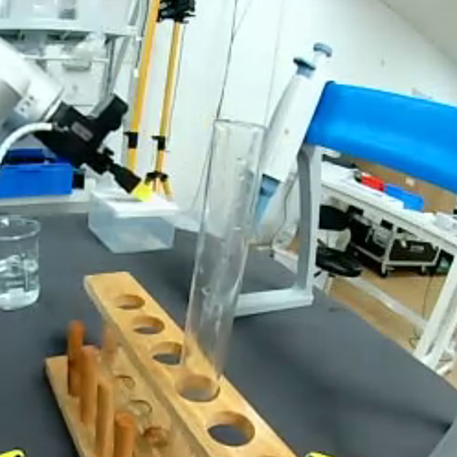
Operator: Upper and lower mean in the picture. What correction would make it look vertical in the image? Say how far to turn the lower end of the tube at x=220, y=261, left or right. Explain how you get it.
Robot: Ends: lower x=195, y=400; upper x=241, y=122
Result: turn it 9° right
